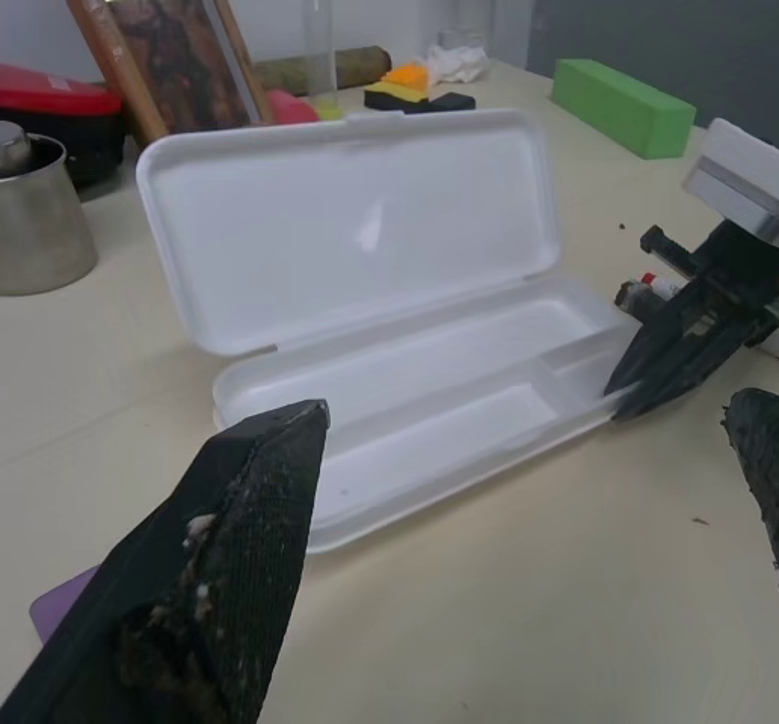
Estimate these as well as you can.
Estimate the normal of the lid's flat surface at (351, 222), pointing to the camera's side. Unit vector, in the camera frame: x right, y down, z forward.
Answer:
x=0.43, y=0.24, z=-0.87
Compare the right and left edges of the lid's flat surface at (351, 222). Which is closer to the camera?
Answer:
left
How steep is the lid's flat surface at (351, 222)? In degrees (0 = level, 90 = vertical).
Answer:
70°
